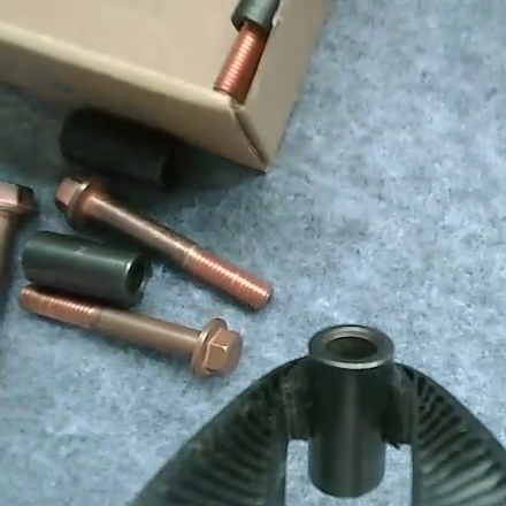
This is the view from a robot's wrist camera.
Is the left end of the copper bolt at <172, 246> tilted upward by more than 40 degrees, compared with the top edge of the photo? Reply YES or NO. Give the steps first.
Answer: Ends: left <59, 184>; right <269, 300>
Result: NO
